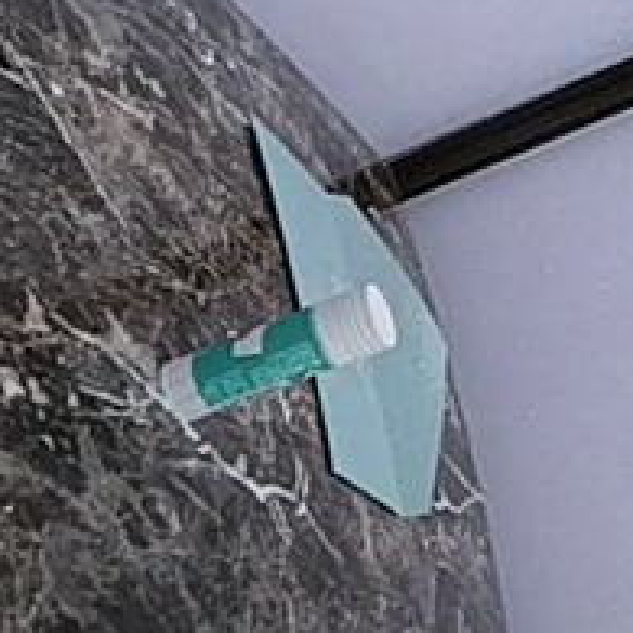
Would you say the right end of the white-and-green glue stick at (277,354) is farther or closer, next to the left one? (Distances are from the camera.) closer
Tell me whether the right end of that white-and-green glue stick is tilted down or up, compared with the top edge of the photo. up
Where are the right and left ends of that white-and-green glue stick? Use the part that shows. (392,313) and (163,396)
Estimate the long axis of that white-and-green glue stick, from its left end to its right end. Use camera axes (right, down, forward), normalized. [0.89, -0.34, -0.31]
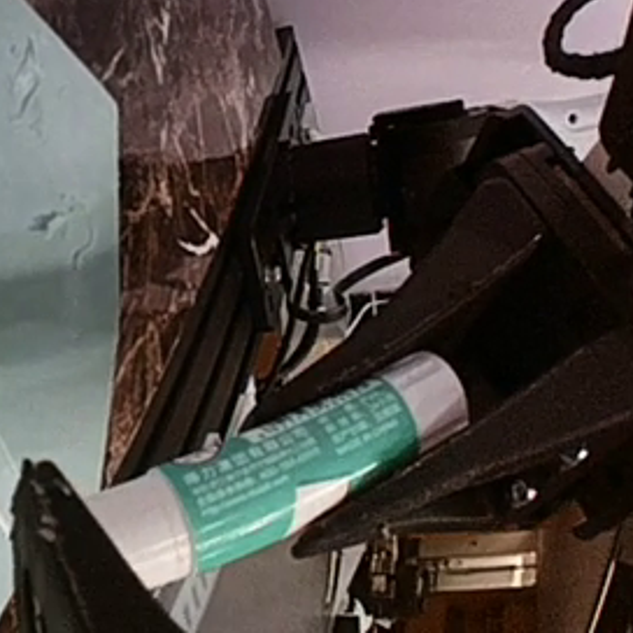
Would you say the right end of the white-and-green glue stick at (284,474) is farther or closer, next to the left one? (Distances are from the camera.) farther
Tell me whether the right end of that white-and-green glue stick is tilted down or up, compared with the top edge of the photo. up
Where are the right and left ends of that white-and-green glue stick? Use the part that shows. (460,380) and (102,549)
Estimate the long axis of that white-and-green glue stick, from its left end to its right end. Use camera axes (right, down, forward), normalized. [0.80, -0.33, 0.50]
